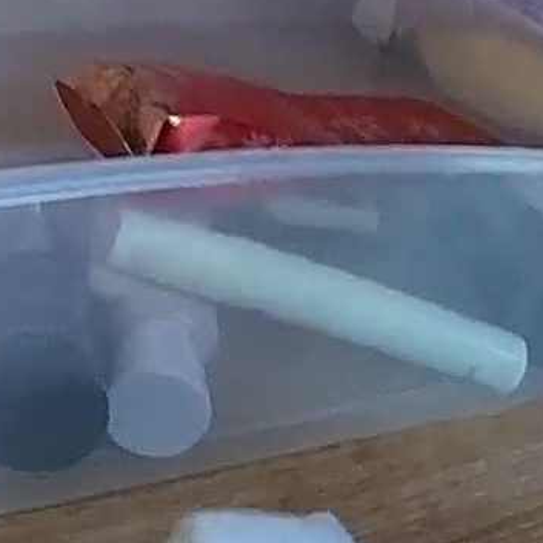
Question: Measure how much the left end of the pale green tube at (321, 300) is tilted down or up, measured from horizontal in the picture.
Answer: Up by 18°.

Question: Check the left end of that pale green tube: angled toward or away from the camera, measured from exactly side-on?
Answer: Toward the camera.

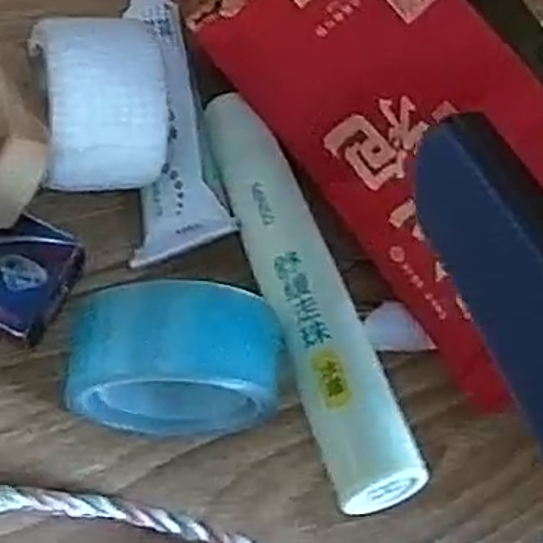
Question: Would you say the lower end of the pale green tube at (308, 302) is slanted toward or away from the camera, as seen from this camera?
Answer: Toward the camera.

